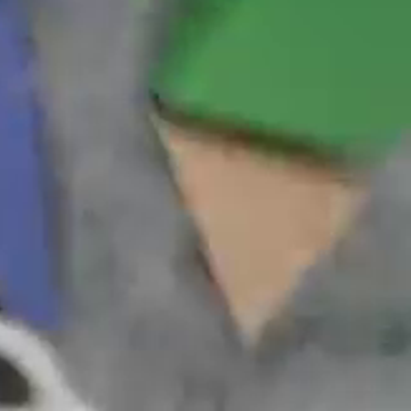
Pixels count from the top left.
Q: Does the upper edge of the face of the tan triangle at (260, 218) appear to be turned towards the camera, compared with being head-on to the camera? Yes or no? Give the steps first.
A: Normal (right, down, forward): (0.21, 0.71, -0.67)
Result: yes
